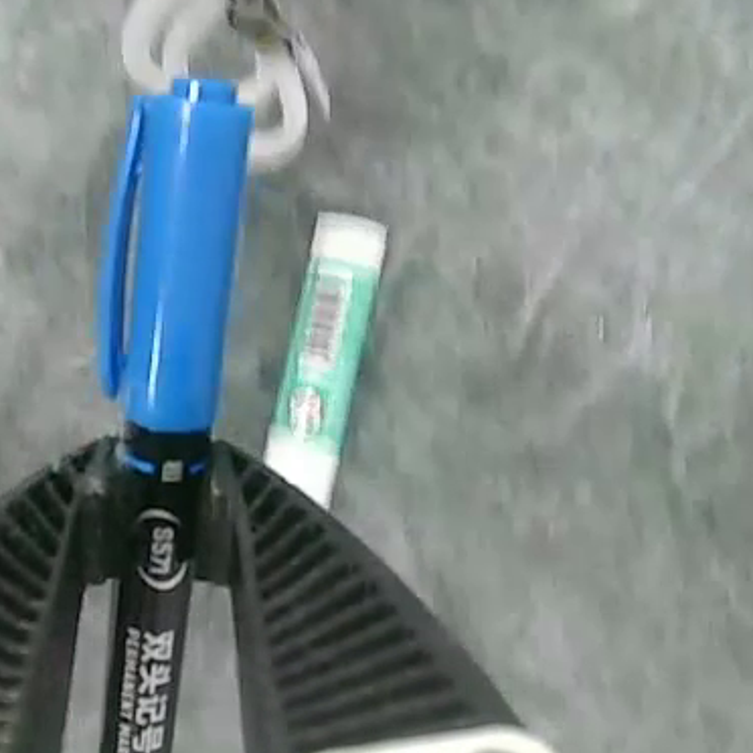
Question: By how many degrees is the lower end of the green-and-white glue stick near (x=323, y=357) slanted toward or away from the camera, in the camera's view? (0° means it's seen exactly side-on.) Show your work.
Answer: Ends: lower (x=291, y=499); upper (x=355, y=216)
Axis, upper to lower (right, down, forward): (-0.22, 0.97, 0.02)
Result: away by 1 degree

